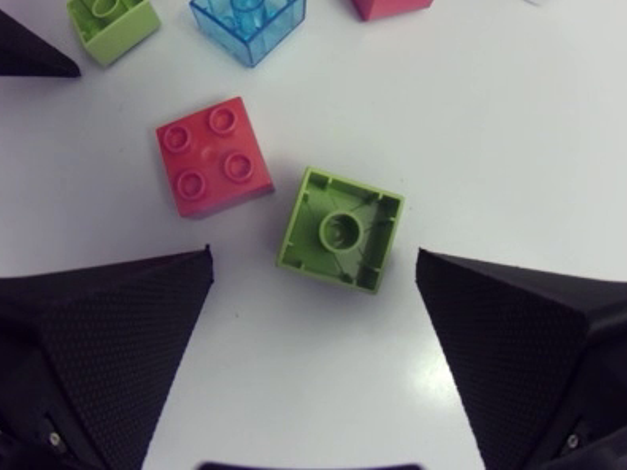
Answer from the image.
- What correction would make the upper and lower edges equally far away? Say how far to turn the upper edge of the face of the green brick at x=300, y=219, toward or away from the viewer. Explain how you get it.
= Normal (right, down, forward): (0.11, -0.09, -0.99)
Result: turn it toward the viewer by 7°
